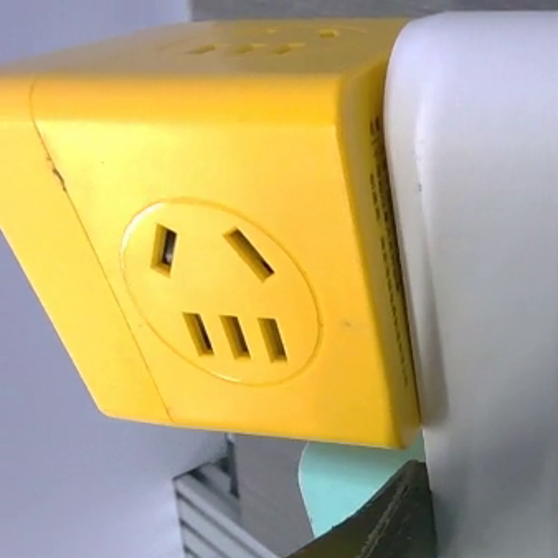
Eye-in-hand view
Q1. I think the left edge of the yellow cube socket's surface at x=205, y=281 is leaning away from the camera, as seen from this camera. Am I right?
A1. yes

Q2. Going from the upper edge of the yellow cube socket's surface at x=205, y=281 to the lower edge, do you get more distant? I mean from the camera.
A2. yes

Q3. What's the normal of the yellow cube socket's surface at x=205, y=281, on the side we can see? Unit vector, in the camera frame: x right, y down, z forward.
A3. (-0.44, 0.44, -0.79)

